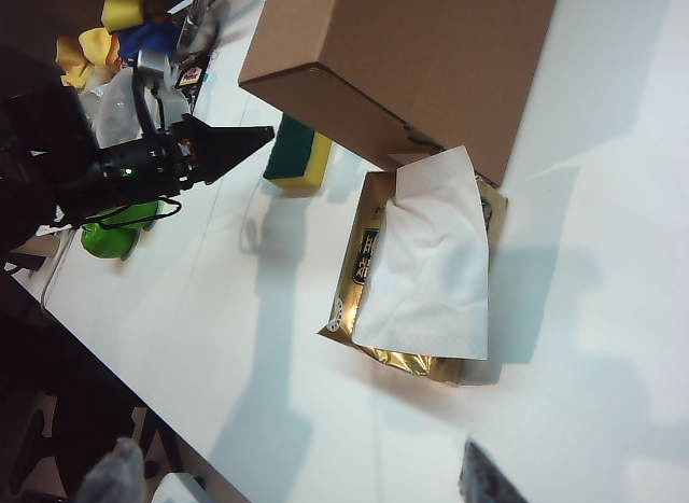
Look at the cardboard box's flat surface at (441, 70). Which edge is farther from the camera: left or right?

Right.

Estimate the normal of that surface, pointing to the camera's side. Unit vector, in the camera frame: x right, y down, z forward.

(0.62, 0.15, -0.77)

